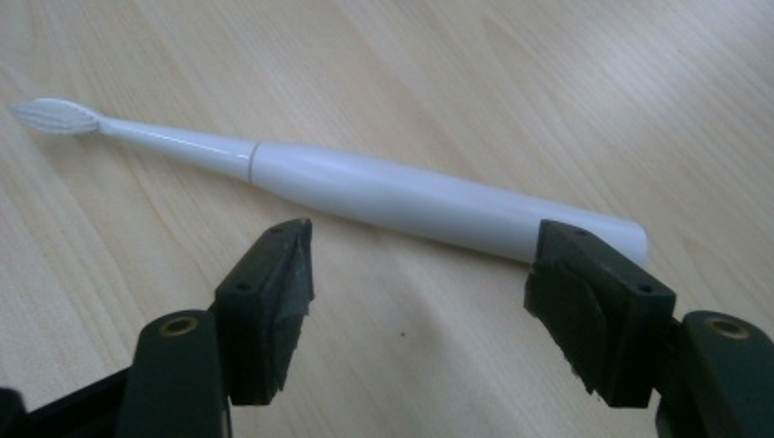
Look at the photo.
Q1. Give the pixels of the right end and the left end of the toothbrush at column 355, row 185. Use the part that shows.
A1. column 647, row 255 and column 13, row 104

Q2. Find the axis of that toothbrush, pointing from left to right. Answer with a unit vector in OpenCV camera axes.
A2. [0.97, 0.23, 0.01]

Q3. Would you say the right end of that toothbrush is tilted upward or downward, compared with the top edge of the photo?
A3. Down

